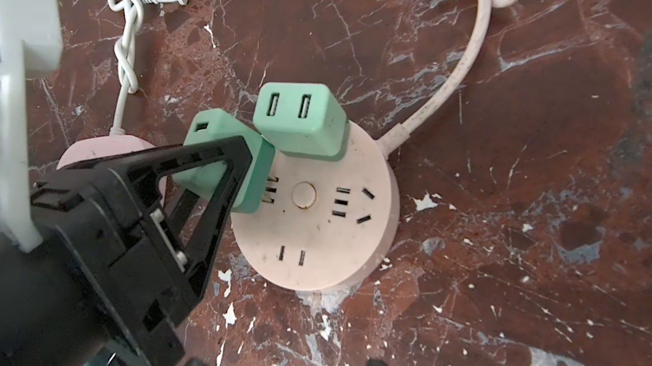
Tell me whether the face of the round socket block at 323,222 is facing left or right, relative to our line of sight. Left
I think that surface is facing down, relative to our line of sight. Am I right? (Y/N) N
